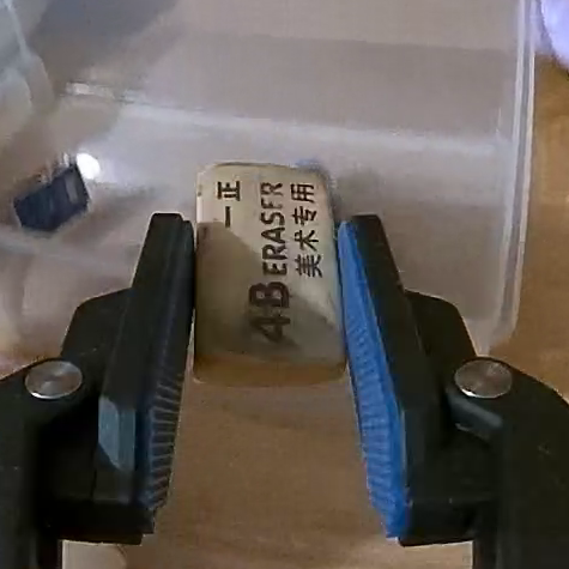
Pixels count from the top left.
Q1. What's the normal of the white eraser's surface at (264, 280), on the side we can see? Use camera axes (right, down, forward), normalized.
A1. x=0.13, y=-0.49, z=-0.86

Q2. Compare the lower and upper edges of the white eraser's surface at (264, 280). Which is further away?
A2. upper

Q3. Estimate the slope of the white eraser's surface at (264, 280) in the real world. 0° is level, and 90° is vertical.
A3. 16°

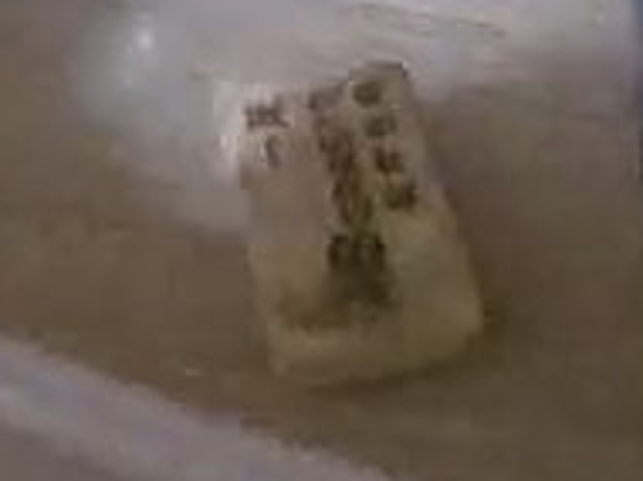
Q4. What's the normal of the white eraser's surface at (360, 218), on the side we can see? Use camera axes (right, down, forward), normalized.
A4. x=-0.06, y=-0.49, z=-0.87

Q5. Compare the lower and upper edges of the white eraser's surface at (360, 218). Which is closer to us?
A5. lower

